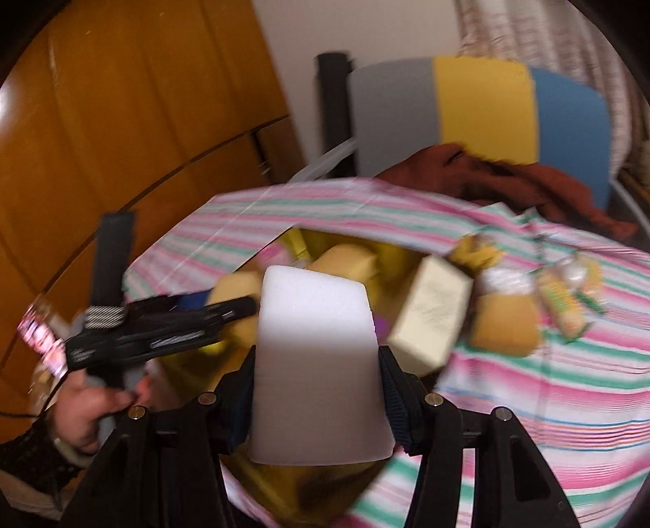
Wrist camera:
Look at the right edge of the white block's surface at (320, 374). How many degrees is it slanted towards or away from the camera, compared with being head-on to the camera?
16 degrees away from the camera.

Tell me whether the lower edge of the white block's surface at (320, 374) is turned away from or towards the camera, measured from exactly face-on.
Towards the camera.

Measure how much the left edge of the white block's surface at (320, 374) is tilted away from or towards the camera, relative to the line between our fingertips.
15 degrees towards the camera.

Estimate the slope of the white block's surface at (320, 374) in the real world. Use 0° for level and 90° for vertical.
32 degrees.

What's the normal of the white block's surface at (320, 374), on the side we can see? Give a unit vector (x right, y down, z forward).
x=0.28, y=-0.65, z=-0.71

